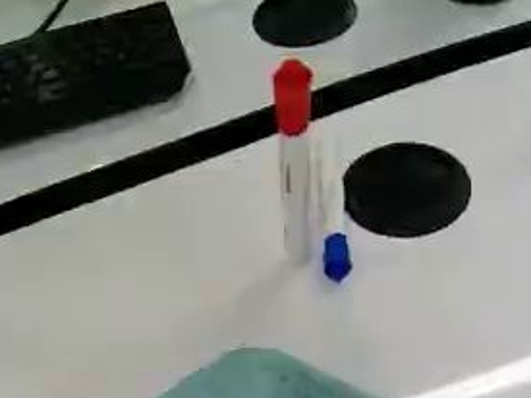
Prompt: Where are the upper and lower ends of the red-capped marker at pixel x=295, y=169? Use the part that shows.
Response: x=290, y=58 and x=298, y=262

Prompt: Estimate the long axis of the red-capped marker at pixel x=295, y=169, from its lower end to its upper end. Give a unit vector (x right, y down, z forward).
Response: (-0.10, -0.75, -0.65)

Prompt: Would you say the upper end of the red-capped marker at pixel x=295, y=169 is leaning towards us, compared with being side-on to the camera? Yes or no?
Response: Yes.

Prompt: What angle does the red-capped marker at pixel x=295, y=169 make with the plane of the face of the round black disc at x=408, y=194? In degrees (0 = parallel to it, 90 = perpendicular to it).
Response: 89 degrees.

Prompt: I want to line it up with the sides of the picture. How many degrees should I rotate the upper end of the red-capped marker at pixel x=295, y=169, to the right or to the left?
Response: Turn it right by 2 degrees.

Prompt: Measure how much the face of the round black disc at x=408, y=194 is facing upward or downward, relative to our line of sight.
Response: Up by 49 degrees.

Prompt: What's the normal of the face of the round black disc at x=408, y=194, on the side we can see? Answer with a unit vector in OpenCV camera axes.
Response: (-0.08, -0.75, -0.65)

